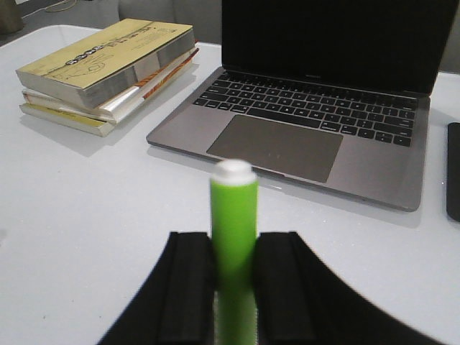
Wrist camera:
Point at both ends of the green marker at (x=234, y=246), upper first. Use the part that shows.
(x=233, y=159) and (x=236, y=344)
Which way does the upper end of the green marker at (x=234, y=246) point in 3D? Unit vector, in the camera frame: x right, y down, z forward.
[-0.02, -0.93, -0.36]
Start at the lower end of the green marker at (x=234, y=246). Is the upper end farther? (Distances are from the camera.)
No
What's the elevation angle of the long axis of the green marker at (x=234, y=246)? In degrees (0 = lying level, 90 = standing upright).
67°
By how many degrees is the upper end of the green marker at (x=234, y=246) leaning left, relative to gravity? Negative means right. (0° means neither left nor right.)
-5
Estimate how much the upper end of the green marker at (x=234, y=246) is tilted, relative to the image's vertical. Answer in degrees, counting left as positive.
1
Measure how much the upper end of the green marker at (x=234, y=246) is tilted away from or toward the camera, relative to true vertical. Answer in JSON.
{"direction": "away", "degrees": 23}
